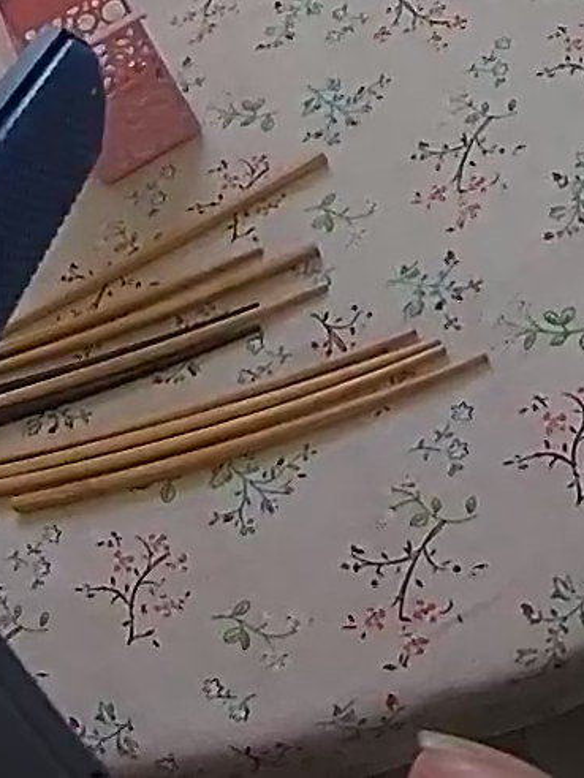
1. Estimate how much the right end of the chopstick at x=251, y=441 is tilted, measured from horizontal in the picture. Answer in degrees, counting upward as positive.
17
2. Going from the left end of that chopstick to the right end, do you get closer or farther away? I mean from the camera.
closer
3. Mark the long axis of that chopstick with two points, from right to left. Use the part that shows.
x=486, y=355 and x=11, y=502
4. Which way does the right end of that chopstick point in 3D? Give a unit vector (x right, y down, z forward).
(0.92, -0.36, -0.17)
